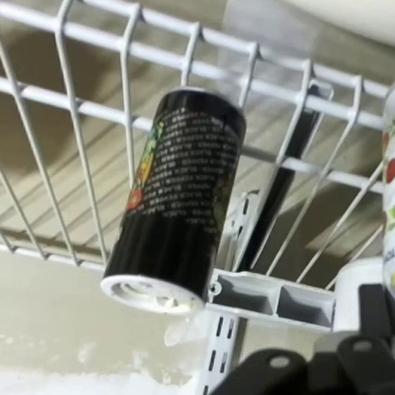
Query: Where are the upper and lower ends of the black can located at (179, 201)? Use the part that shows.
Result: (215, 93) and (144, 310)
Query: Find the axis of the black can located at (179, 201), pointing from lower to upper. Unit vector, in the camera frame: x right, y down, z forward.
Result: x=0.27, y=-0.88, z=0.39
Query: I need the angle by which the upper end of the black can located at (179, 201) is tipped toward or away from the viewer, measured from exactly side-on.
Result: 23 deg away
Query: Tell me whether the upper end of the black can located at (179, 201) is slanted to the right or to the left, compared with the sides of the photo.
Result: right
